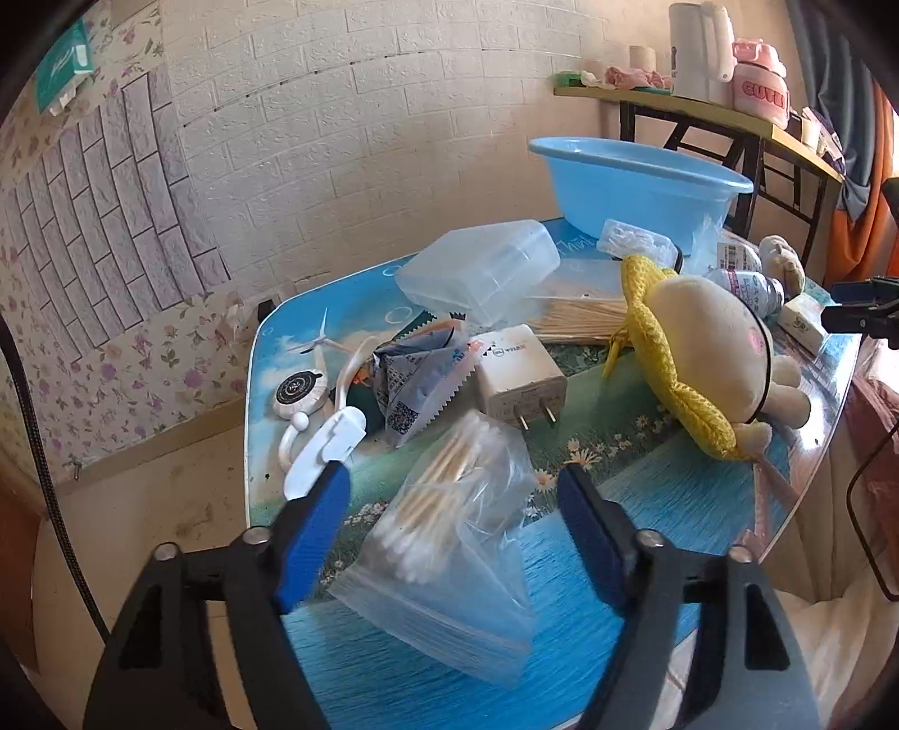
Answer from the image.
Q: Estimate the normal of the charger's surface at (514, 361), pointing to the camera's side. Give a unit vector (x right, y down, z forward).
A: x=-0.12, y=-0.75, z=-0.65
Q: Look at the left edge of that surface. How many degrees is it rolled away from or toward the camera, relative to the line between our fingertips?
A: 8° away
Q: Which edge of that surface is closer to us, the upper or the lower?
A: lower
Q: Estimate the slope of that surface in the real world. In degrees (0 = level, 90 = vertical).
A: 1°
